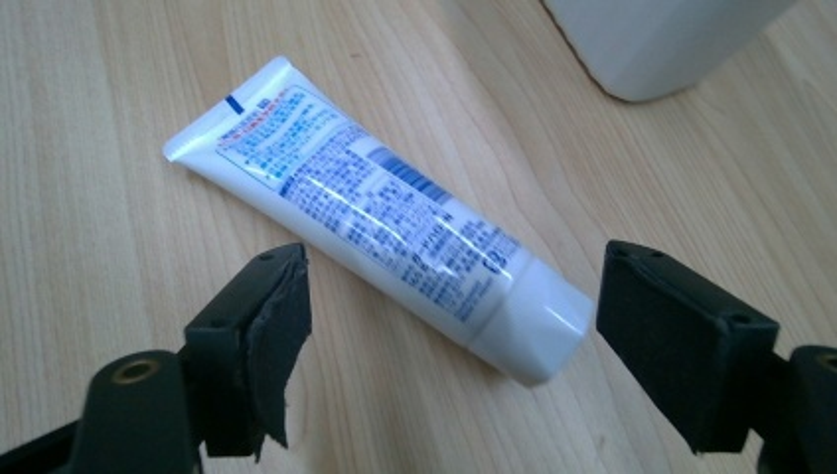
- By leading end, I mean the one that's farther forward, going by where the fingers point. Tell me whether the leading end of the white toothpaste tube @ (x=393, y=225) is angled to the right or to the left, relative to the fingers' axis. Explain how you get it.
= Ends: left (x=205, y=89); right (x=570, y=354)
Axis, right to left (right, down, forward): (-0.79, -0.57, 0.23)
Fingers: (-0.01, -0.31, 0.95)
Result: to the left
